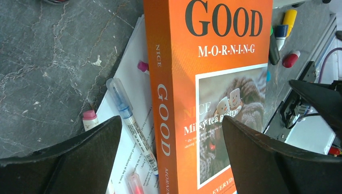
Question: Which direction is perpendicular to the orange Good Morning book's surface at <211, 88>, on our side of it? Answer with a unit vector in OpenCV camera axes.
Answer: (0.59, 0.18, -0.79)

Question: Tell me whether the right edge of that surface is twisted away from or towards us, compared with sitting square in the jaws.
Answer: Away.

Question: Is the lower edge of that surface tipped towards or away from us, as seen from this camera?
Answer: Away.

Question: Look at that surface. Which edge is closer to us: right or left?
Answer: Left.

